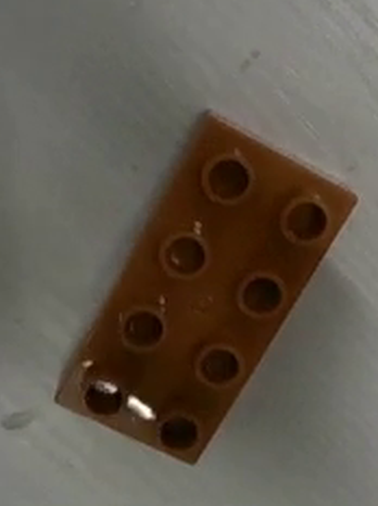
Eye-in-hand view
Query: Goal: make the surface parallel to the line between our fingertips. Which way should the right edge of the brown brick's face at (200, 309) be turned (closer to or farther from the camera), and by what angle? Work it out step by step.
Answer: Normal (right, down, forward): [-0.02, 0.28, -0.96]
Line between the fingertips: [1.00, -0.01, -0.06]
Result: Turn it closer to the camera by 2°
